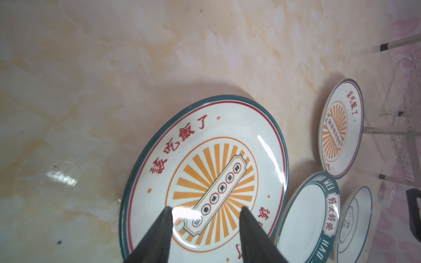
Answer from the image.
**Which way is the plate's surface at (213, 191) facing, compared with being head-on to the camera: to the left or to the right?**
Right

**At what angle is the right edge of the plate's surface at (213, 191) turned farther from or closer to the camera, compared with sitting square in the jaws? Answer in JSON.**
{"direction": "farther", "degrees": 27}

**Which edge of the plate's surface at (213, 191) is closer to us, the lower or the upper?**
The upper edge

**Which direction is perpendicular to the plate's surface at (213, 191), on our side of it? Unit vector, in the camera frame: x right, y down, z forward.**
(0.50, 0.11, -0.86)

